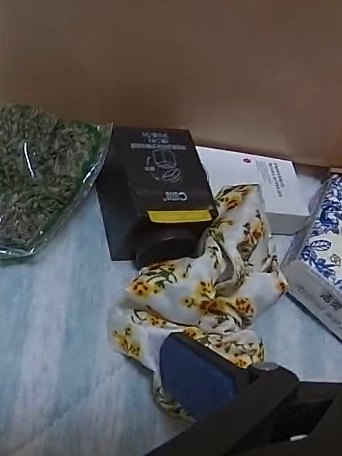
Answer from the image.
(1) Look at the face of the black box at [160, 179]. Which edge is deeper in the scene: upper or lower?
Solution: upper
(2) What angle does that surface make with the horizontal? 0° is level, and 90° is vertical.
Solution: 3 deg
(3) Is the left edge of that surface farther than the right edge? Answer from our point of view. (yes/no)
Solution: no
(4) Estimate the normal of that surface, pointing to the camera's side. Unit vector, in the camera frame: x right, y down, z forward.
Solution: [0.35, -0.53, -0.77]
